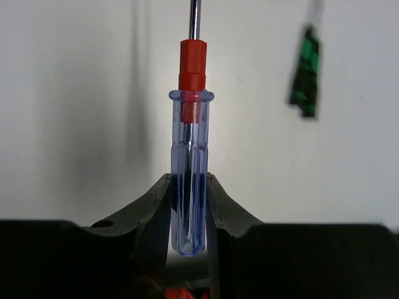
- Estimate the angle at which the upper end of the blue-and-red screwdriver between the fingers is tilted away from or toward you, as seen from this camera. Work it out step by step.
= Ends: upper <193, 0>; lower <186, 255>
Axis, lower to upper (right, down, forward): x=0.03, y=-0.99, z=-0.16
Result: toward by 7 degrees
